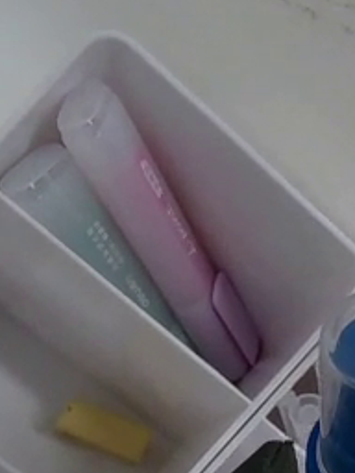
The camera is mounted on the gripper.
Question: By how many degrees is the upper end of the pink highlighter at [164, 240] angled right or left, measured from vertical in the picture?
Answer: Left by 32 degrees

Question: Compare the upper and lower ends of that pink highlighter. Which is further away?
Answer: The lower end

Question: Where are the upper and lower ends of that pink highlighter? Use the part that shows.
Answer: [71, 89] and [247, 374]

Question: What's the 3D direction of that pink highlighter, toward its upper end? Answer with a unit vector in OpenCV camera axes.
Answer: x=-0.41, y=-0.73, z=-0.55

